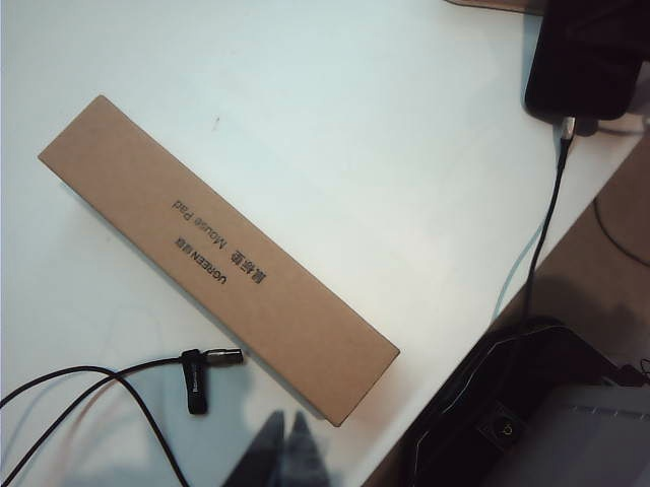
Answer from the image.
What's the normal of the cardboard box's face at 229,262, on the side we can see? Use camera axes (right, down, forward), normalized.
x=-0.02, y=-0.19, z=-0.98

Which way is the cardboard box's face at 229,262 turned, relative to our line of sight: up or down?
up

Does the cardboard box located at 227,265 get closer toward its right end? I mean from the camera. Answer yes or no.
yes

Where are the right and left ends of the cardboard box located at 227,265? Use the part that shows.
366,393 and 71,120

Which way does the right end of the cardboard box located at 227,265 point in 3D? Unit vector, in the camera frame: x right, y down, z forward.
x=0.74, y=0.66, z=-0.14

